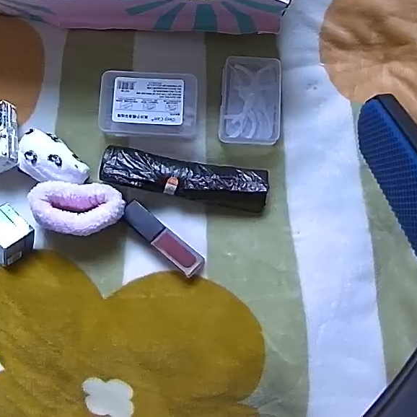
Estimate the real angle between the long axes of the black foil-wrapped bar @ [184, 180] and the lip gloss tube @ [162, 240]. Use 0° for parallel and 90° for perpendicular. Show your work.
Ends: right [270, 193]; left [99, 162]
Axis, left to right (right, down, forward): (0.98, 0.18, 0.05)
Other ends: right [201, 273]; left [124, 206]
Other axis, left to right: (0.75, 0.65, -0.11)
Result: 32 deg.
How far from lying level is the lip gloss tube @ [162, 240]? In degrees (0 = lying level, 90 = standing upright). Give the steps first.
Ends: right [201, 273]; left [124, 206]
Axis, left to right (right, down, forward): (0.75, 0.65, -0.11)
Up: (0.02, 0.06, -1.00)
Result: 9 deg.
